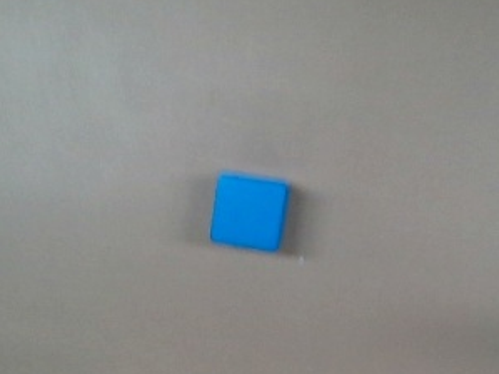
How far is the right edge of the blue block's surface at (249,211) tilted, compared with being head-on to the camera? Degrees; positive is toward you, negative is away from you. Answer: 7
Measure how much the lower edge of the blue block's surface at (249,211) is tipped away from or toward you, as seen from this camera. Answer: 2° away.
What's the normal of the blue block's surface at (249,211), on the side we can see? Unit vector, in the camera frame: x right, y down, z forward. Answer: (-0.13, 0.01, -0.99)
